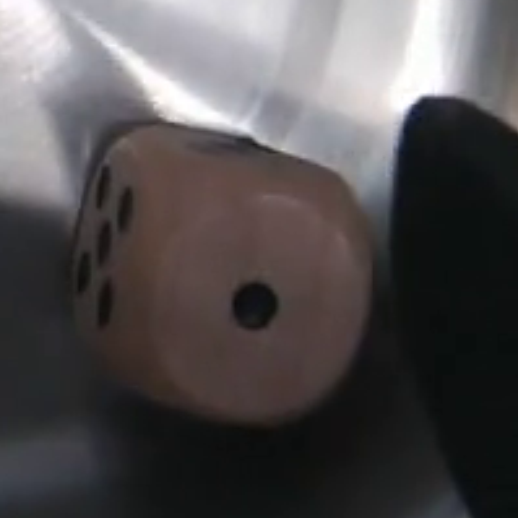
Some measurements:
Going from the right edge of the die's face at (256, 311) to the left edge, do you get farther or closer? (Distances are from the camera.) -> closer
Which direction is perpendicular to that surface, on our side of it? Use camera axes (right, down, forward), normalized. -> (0.27, 0.12, -0.95)
